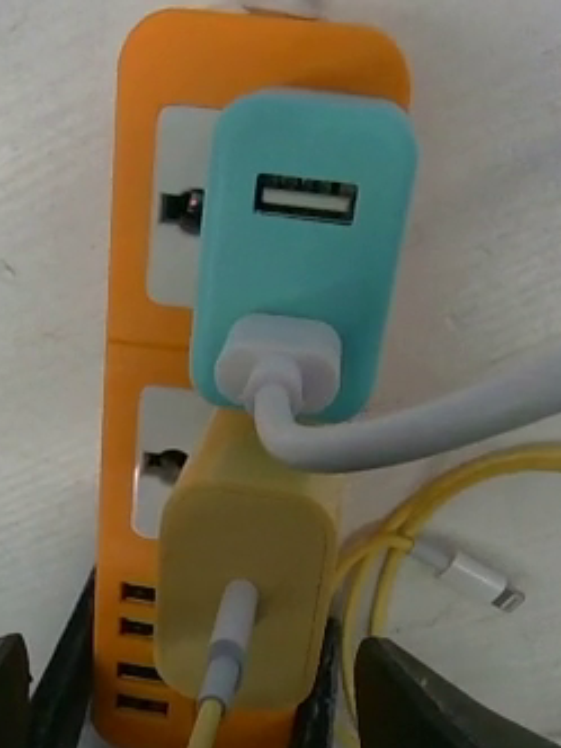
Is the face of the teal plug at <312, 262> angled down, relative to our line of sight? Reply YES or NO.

YES

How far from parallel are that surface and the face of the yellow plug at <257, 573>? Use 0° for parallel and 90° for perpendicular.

2°

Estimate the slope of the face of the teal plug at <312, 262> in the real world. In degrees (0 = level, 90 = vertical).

1°

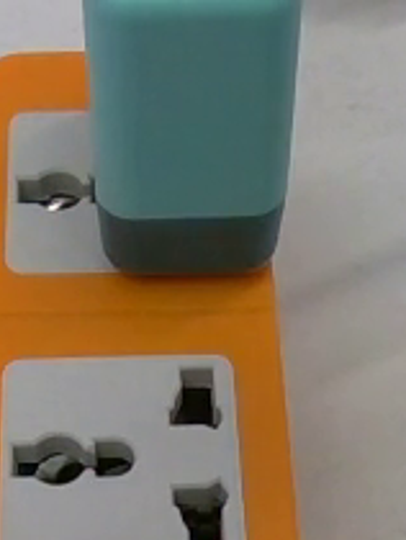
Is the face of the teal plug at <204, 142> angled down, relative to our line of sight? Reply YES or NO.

YES

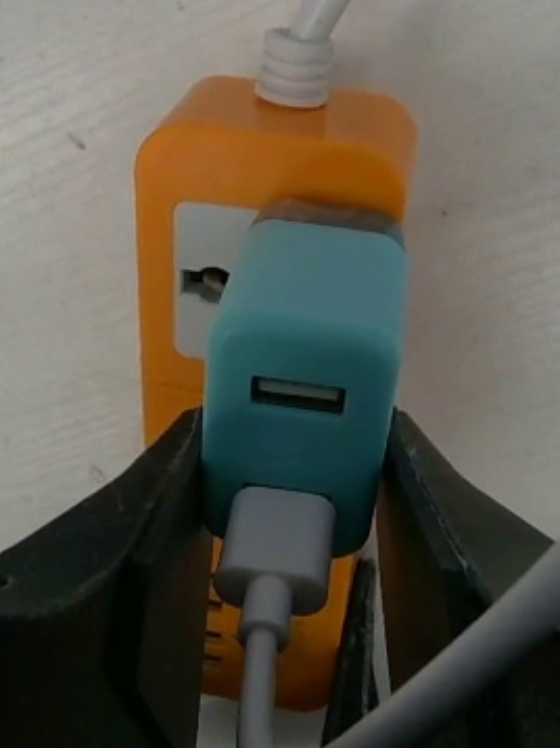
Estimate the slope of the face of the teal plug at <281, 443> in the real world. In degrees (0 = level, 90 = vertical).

6°

